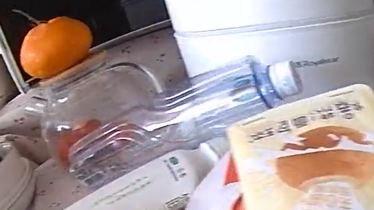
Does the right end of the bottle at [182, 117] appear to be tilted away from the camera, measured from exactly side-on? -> No
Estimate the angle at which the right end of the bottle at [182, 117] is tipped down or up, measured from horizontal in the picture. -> 25° up
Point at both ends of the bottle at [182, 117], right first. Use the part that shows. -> [297, 72] and [73, 177]
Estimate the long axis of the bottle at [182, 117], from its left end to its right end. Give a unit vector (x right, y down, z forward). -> x=0.85, y=-0.41, z=-0.34
